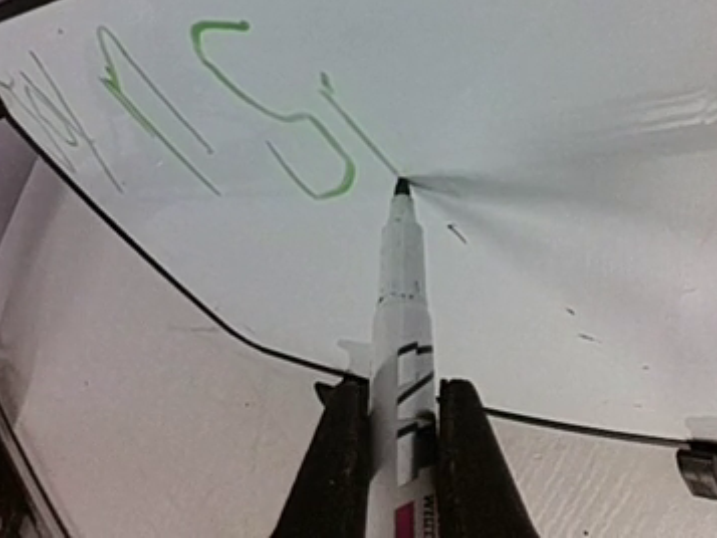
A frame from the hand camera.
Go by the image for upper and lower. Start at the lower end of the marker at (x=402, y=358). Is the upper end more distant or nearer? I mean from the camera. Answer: More distant.
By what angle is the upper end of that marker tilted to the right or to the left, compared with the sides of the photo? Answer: To the left by 1 degree.
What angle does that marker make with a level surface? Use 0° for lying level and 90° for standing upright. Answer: 32 degrees.
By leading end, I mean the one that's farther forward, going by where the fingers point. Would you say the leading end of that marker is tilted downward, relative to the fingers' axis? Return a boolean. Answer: True
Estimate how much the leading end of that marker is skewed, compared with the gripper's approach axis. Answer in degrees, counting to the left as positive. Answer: 1
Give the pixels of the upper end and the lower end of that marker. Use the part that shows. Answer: (x=400, y=179) and (x=404, y=537)
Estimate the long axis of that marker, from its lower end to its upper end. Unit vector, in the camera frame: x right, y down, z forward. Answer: (0.05, -0.58, 0.82)
